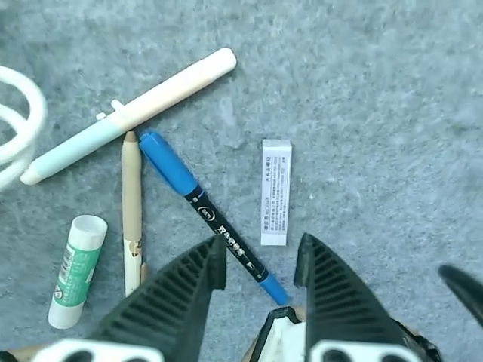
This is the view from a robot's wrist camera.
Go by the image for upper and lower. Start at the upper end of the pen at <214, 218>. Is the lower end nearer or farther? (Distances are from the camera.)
farther
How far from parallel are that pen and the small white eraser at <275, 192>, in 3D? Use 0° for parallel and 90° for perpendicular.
37°
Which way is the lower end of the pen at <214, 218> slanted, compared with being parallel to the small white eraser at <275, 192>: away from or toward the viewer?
toward
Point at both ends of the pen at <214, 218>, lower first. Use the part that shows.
<286, 303> and <143, 134>
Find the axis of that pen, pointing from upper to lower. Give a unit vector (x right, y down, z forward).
(0.59, 0.76, 0.26)
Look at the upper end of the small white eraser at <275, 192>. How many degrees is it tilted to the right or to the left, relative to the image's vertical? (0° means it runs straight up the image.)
right by 3°
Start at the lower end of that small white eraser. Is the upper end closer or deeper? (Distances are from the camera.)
closer
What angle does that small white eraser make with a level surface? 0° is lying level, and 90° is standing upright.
0°
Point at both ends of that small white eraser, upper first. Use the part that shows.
<277, 140> and <272, 245>
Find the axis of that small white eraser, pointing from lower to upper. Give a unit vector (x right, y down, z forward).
(0.01, -0.93, -0.37)
